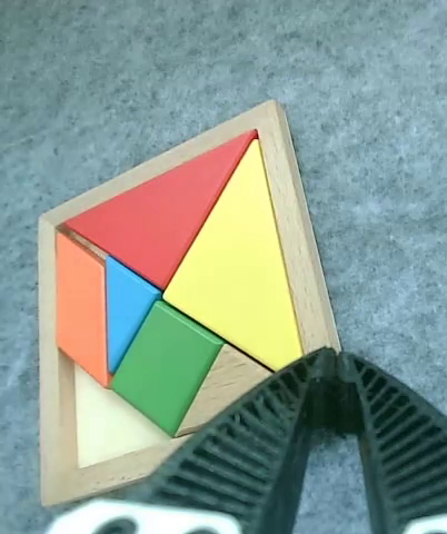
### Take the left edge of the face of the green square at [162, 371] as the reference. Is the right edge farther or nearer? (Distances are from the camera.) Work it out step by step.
Normal (right, down, forward): (-0.60, -0.26, -0.76)
Result: Nearer

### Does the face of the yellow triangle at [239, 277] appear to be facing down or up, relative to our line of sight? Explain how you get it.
Normal (right, down, forward): (-0.56, -0.28, -0.78)
Result: Up

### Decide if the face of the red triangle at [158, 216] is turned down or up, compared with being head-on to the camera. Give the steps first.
Normal (right, down, forward): (-0.58, -0.29, -0.76)
Result: Up

